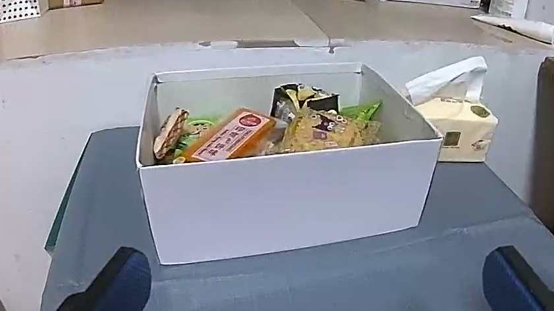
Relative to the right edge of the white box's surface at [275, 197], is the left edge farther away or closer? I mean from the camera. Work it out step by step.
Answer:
Normal (right, down, forward): [0.21, 0.56, -0.80]
Result: closer
